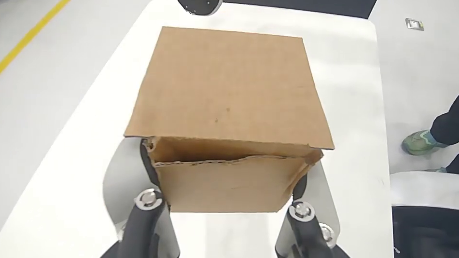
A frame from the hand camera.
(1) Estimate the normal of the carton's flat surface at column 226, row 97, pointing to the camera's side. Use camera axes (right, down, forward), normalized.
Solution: [0.06, -0.63, -0.78]
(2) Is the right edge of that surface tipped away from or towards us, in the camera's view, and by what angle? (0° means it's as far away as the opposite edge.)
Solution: 4° away
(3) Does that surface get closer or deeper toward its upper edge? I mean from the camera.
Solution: deeper
